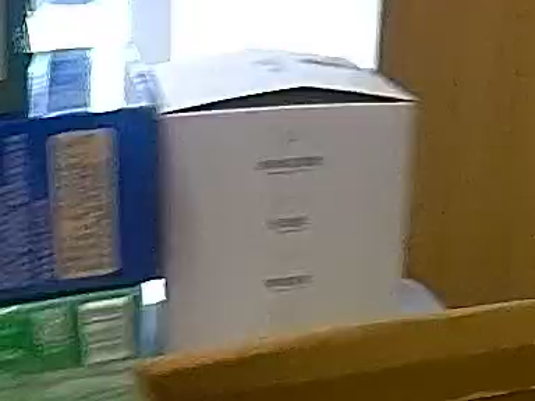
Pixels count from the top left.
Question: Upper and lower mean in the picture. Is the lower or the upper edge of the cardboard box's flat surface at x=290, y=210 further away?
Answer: the lower edge

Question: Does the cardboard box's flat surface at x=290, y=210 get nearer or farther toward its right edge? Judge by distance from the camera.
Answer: farther

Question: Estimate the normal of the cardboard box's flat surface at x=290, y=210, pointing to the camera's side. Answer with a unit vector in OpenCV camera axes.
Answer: [0.23, 0.28, -0.93]

